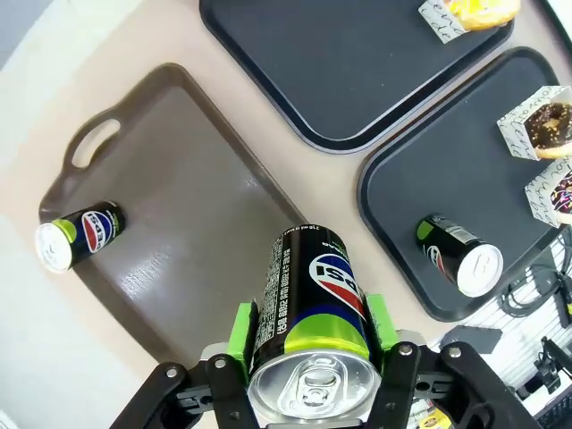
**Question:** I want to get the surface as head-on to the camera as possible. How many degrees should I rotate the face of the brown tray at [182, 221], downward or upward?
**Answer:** Turn it 17° up.

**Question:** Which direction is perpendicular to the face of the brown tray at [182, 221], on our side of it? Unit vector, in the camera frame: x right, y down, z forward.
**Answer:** (-0.01, 0.26, -0.97)

